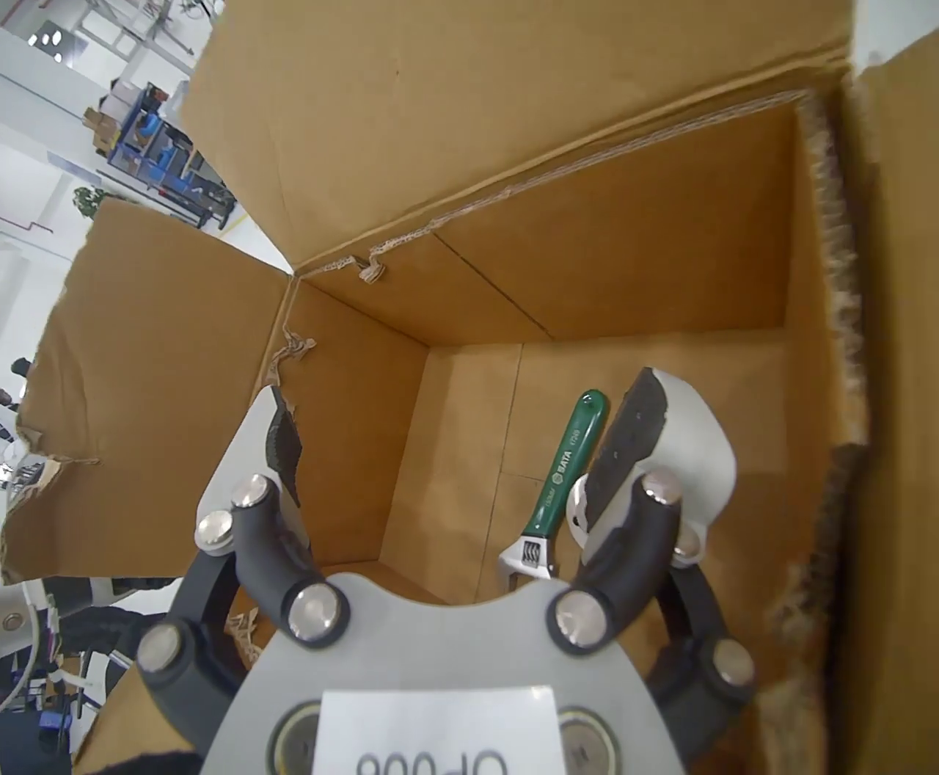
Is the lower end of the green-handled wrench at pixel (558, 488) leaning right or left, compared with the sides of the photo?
Left
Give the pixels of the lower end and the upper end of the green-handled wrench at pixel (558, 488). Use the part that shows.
(515, 594) and (596, 390)
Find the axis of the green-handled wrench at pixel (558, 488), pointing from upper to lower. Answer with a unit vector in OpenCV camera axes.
x=-0.36, y=0.93, z=0.02
